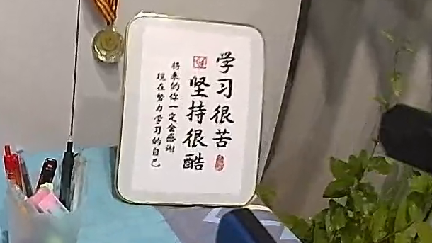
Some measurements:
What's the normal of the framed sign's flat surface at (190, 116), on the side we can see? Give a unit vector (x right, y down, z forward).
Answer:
x=0.30, y=0.01, z=-0.95
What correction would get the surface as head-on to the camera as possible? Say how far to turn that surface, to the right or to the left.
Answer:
Turn it left by 14°.
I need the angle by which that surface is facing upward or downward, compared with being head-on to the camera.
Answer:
0°.
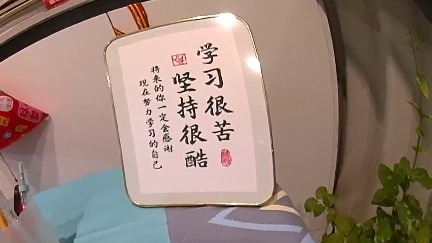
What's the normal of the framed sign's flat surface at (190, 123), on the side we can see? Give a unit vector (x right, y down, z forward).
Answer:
x=-0.12, y=-0.10, z=-0.99
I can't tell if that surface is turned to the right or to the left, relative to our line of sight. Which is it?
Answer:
Left.
